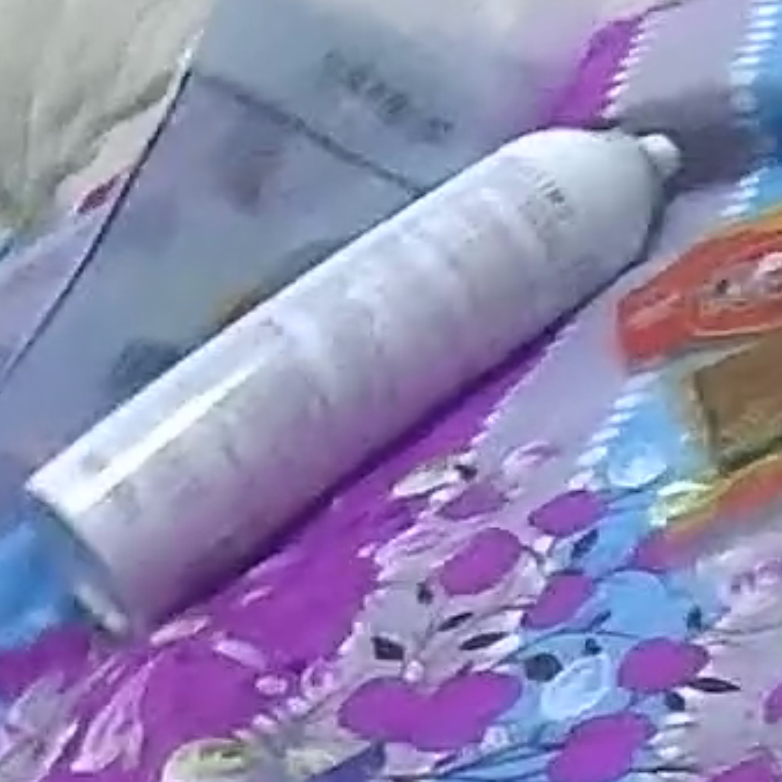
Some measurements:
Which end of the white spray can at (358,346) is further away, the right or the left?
Right

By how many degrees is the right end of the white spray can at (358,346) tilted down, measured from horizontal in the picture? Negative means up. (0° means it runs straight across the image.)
-37

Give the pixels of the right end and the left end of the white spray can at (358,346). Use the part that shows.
(666,134) and (68,582)

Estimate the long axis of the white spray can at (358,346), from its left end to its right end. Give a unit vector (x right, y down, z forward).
x=0.73, y=-0.55, z=0.41

